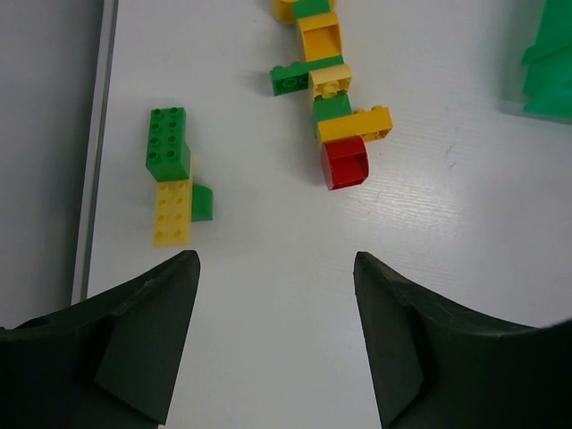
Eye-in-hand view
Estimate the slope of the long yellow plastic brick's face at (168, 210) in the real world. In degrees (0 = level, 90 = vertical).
30 degrees
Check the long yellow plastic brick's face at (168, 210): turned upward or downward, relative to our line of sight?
up
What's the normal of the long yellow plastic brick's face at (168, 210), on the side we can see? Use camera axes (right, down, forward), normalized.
x=0.02, y=-0.41, z=-0.91
